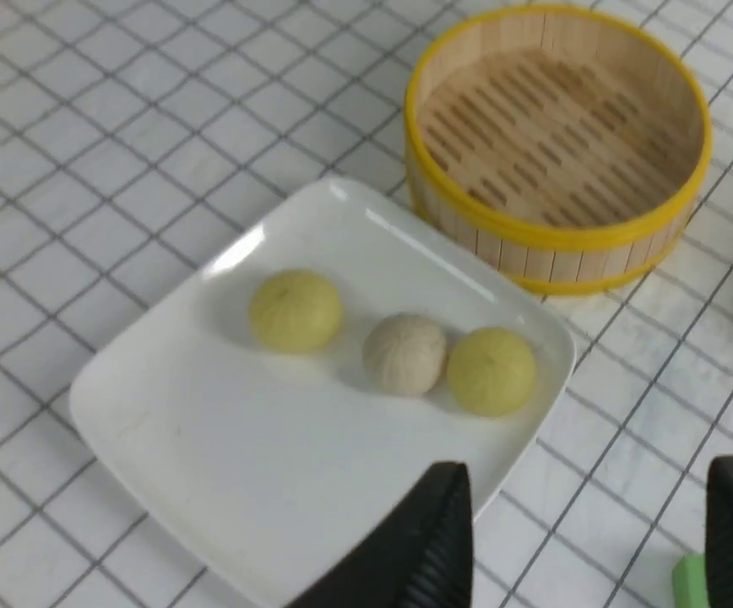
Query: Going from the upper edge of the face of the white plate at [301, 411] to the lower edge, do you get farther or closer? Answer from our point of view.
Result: Closer.
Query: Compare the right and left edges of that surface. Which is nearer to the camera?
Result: Right.
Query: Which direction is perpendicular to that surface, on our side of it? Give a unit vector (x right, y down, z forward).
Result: (-0.10, -0.53, -0.84)
